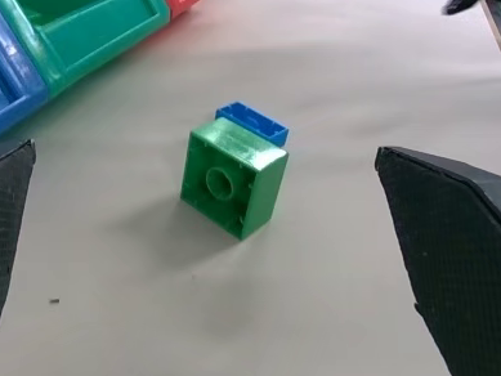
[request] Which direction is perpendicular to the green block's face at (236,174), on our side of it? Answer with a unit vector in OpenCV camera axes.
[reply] x=-0.59, y=0.42, z=-0.69
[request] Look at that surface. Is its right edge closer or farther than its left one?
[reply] closer
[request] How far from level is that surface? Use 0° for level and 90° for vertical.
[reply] 88°
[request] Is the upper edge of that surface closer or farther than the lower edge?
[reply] closer
